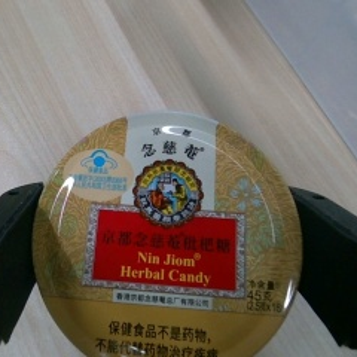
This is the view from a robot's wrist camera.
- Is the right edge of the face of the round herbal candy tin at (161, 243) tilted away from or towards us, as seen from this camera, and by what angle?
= Away by 2 degrees.
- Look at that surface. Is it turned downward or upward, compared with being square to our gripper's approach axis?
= Up.
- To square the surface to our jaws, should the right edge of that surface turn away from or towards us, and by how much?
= Turn it away from us by 4 degrees.
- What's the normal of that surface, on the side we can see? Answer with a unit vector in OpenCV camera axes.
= (0.09, -0.18, -0.98)
